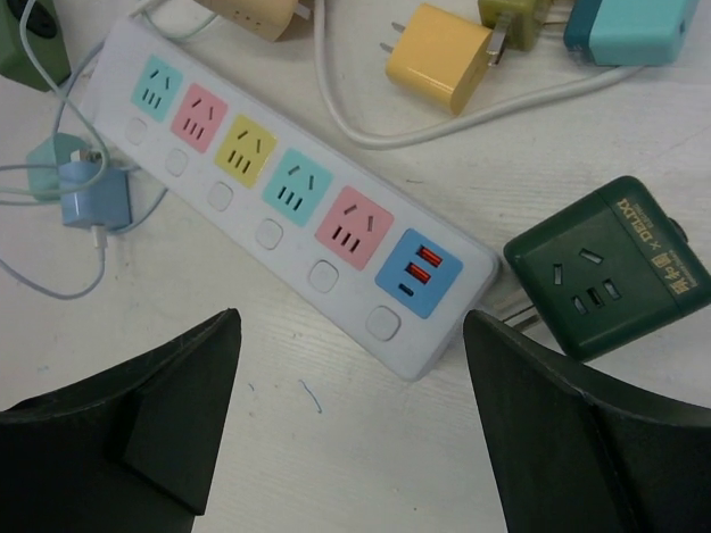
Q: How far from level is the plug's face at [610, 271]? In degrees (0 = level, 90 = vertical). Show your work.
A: Normal (right, down, forward): [-0.43, -0.03, -0.90]
Up: [-0.38, -0.01, -0.92]
Result: 3 degrees.
